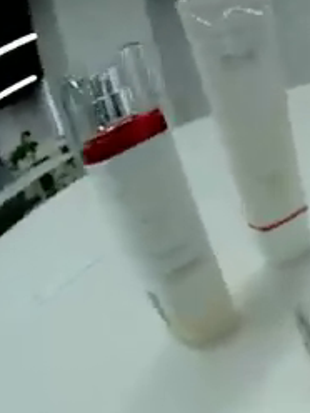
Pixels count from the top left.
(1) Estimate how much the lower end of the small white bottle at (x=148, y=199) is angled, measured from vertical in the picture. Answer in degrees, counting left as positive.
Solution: -21
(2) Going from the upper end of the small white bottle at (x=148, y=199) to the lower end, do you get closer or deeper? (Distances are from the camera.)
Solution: deeper
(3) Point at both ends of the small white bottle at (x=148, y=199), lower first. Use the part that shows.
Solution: (x=211, y=340) and (x=101, y=55)
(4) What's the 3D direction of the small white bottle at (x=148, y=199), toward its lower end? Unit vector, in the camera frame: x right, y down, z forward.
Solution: (0.38, 0.89, 0.25)
